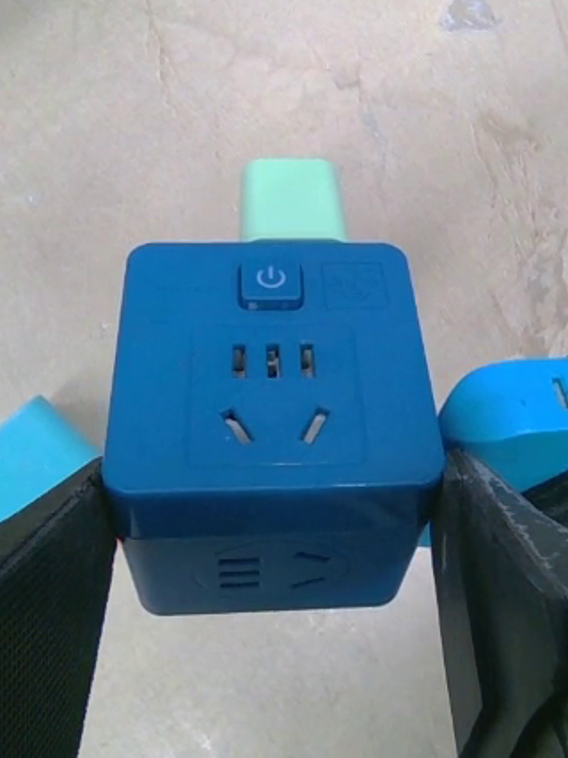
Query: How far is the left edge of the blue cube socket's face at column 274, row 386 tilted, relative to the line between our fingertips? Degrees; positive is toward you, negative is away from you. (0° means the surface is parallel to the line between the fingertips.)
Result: 3
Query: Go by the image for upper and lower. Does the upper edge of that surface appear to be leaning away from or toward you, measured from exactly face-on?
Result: away
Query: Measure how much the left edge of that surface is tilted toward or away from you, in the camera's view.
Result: toward by 1 degree
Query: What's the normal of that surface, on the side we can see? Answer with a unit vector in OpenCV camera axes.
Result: [0.03, -0.59, -0.81]
